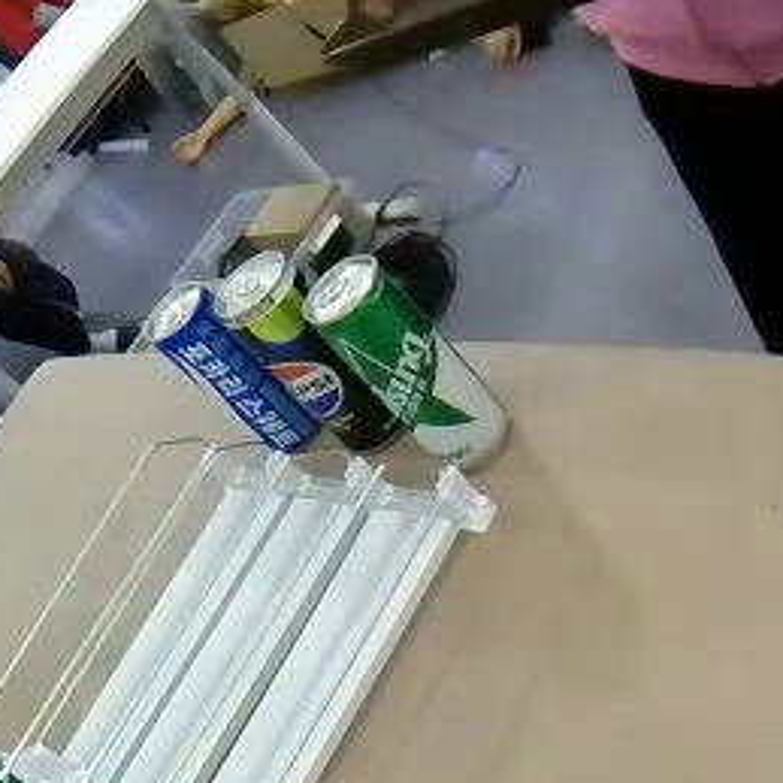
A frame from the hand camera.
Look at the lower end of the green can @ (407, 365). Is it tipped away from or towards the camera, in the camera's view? away
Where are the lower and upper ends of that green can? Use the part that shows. (489, 457) and (323, 275)
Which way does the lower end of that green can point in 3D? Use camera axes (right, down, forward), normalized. (0.60, 0.65, 0.47)
